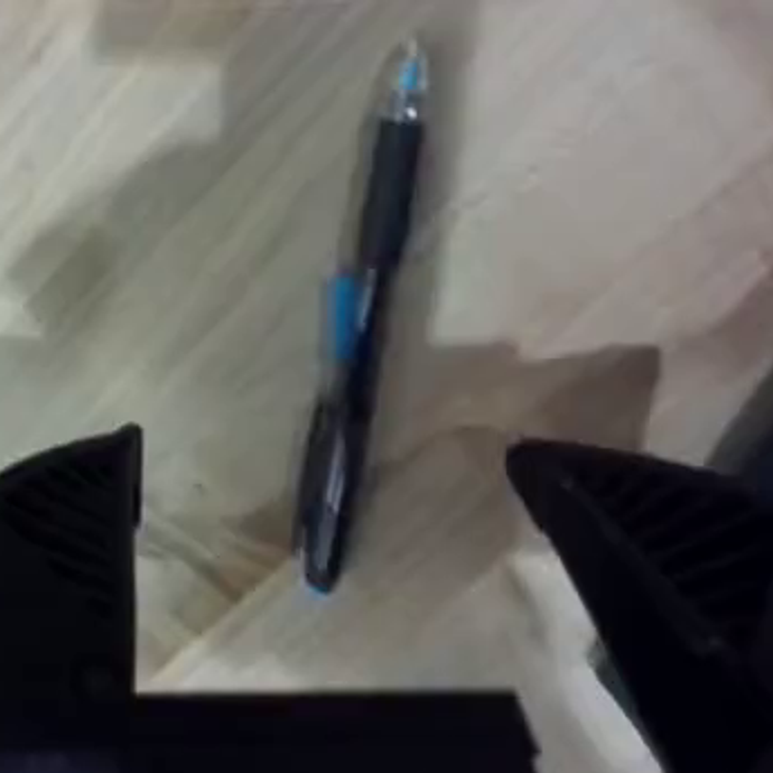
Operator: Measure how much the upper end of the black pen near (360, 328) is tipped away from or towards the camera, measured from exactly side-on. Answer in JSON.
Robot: {"direction": "towards", "degrees": 12}
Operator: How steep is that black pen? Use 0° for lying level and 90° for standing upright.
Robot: 1°.
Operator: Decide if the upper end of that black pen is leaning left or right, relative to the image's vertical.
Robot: Right.
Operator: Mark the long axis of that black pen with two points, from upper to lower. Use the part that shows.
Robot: (418, 41) and (308, 587)
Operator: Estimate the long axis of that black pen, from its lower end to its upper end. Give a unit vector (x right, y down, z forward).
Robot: [0.19, -0.95, -0.25]
